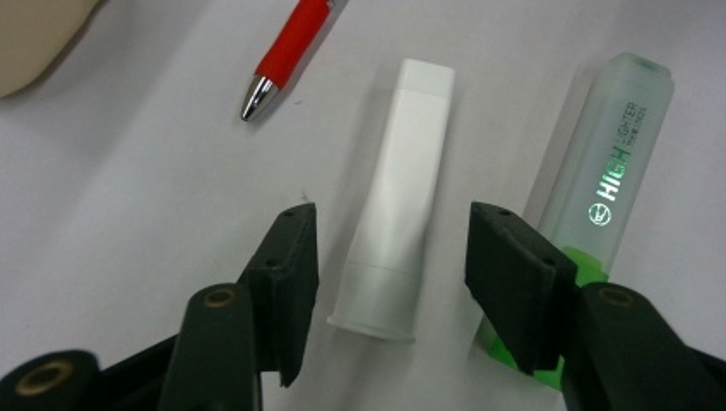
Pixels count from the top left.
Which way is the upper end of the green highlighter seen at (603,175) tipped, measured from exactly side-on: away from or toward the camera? away
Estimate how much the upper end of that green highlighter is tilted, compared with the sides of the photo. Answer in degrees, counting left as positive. -19
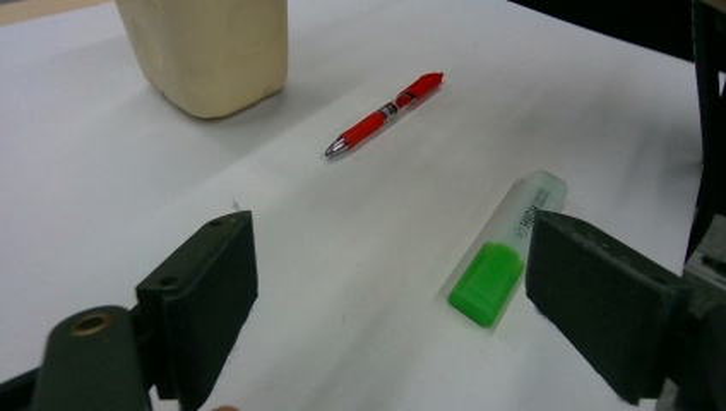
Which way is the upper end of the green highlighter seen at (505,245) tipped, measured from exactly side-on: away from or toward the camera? away
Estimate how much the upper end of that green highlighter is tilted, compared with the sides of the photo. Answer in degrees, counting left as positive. -25
